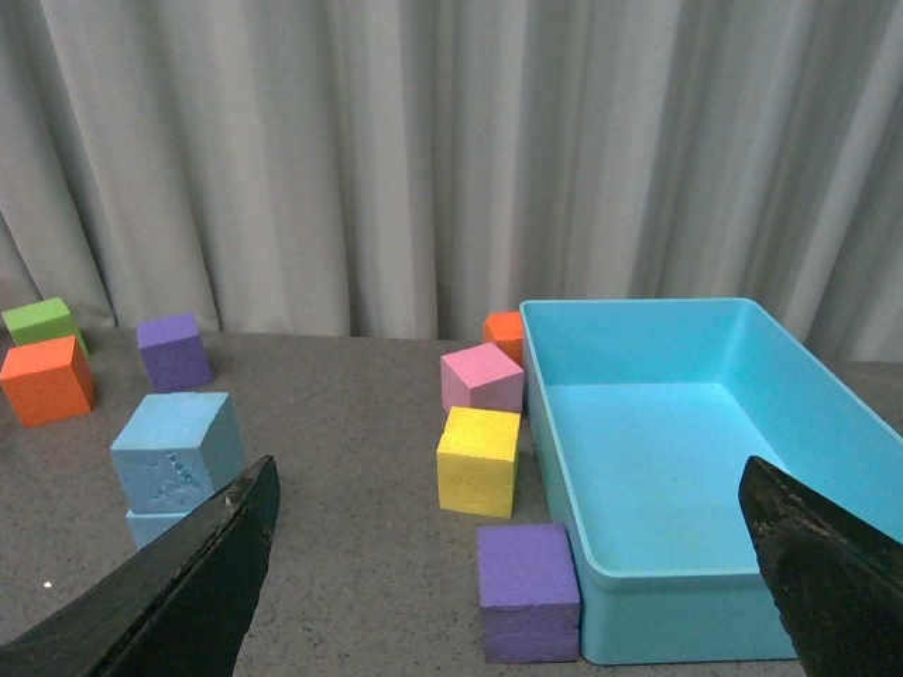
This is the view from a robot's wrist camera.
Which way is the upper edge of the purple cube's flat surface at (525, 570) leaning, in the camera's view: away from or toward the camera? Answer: Away from the camera.
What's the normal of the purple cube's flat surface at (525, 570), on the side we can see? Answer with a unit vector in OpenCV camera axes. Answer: x=-0.03, y=-0.86, z=-0.51
